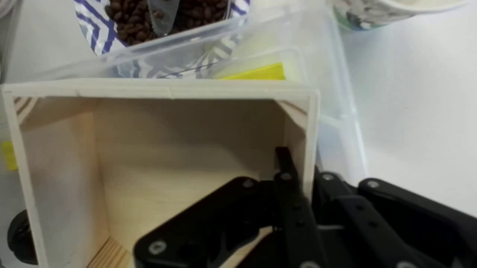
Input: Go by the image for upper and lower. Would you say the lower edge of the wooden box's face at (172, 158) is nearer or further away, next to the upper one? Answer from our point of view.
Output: Further away.
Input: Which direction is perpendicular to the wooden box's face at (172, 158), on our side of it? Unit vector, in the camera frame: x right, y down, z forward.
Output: (-0.01, 0.26, -0.97)
